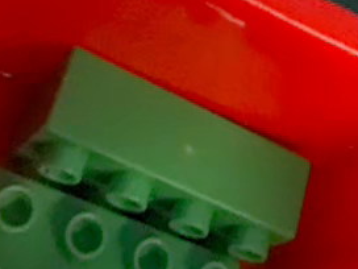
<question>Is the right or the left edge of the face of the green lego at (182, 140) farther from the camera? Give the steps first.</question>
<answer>Normal (right, down, forward): x=0.39, y=-0.11, z=-0.91
Result: the right edge</answer>
